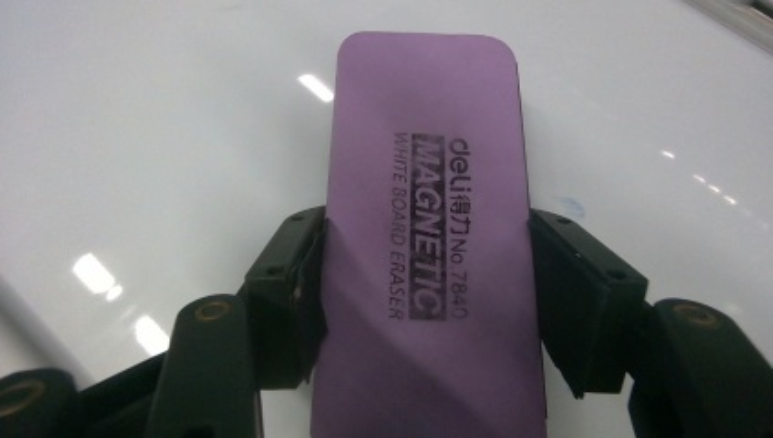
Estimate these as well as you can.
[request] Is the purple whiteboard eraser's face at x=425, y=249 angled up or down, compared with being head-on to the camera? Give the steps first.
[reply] Normal (right, down, forward): (0.01, -0.24, -0.97)
Result: Up
